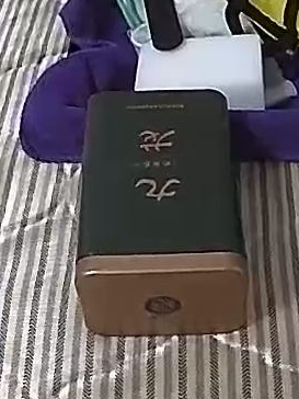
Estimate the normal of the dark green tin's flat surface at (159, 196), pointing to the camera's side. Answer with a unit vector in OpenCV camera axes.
x=-0.05, y=-0.60, z=-0.80

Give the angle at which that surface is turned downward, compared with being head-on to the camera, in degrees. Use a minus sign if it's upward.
-37

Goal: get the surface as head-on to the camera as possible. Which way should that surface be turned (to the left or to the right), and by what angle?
Turn it right by 3 degrees.

